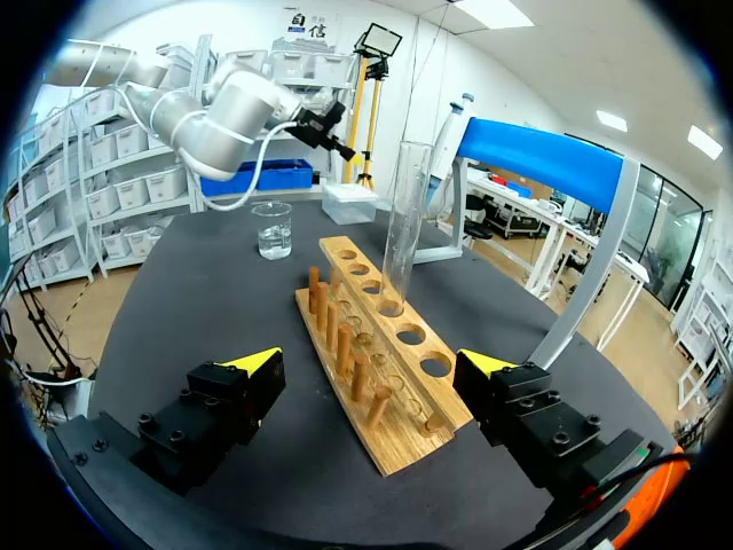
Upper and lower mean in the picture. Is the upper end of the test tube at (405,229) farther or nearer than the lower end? Nearer.
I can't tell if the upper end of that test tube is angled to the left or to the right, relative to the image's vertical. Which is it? Right.
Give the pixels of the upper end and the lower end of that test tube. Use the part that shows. (419,143) and (388,316)
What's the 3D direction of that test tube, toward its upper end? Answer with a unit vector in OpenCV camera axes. (0.10, -0.85, -0.52)
